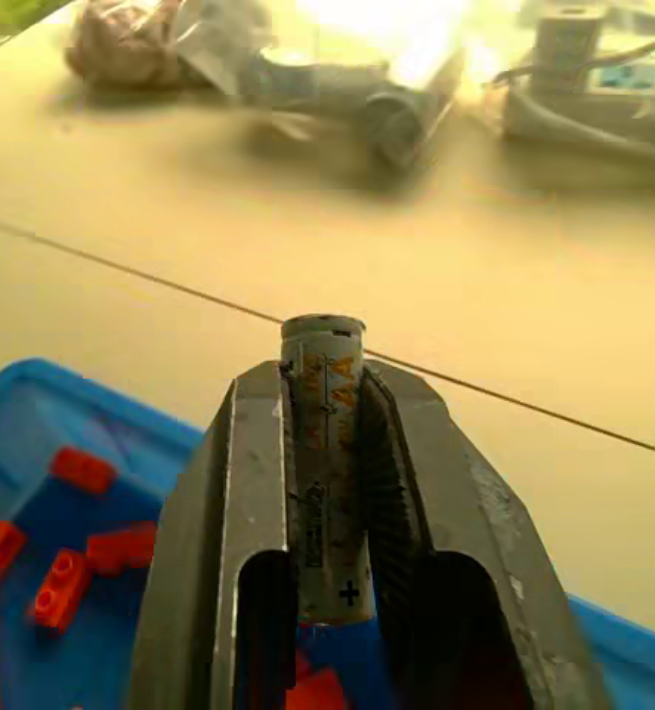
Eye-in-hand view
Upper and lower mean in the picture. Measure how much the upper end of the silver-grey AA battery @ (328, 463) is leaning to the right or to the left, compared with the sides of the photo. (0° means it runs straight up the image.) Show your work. Ends: upper (318, 315); lower (338, 624)
Result: 4° left.
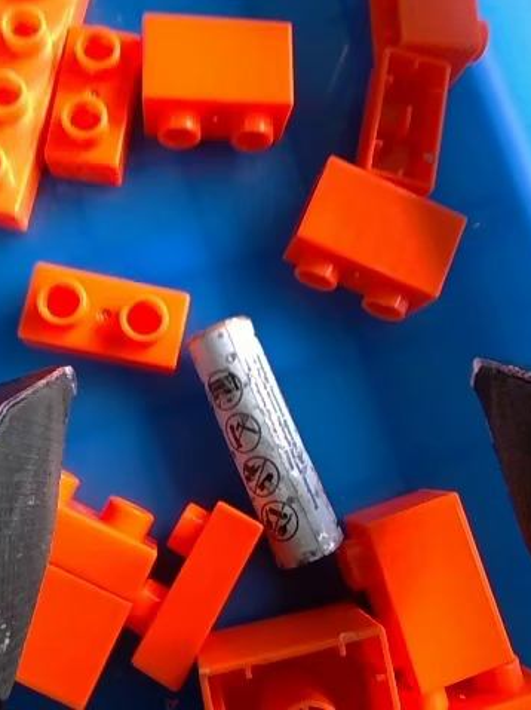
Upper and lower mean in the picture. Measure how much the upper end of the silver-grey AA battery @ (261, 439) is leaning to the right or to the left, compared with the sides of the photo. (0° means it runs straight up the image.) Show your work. Ends: upper (211, 326); lower (314, 559)
Result: 24° left.
